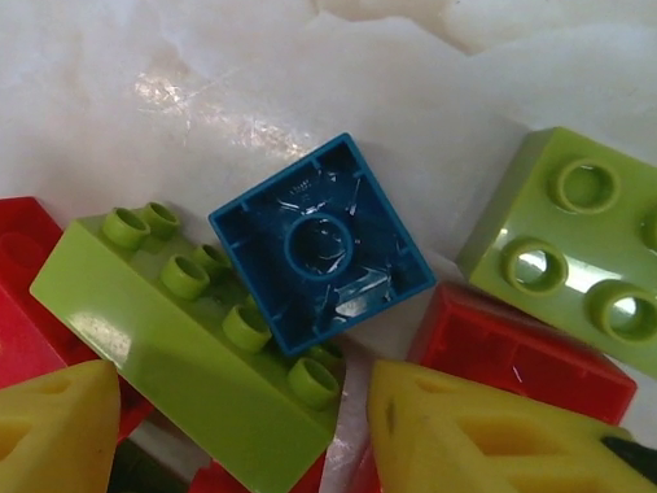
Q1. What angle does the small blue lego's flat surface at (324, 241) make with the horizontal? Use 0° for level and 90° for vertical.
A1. 5 degrees.

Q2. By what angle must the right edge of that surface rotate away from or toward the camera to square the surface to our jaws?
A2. Turn it 11 degrees away from the camera.

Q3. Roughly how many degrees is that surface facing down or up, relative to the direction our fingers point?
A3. 25 degrees up.

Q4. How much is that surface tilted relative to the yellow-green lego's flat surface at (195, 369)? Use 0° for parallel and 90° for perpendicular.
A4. 3 degrees.

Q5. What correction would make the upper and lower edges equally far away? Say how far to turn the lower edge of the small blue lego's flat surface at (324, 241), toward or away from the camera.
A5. Turn it 6 degrees toward the camera.

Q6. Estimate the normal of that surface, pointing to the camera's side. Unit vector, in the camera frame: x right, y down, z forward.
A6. [-0.03, 0.12, -0.99]

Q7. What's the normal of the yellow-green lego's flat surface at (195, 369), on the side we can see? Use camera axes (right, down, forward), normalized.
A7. [-0.08, 0.13, -0.99]

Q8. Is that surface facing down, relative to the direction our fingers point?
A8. No.

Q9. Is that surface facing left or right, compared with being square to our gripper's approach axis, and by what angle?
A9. 16 degrees left.

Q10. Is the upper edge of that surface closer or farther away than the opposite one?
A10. Closer.

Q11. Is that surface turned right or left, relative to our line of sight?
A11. Left.

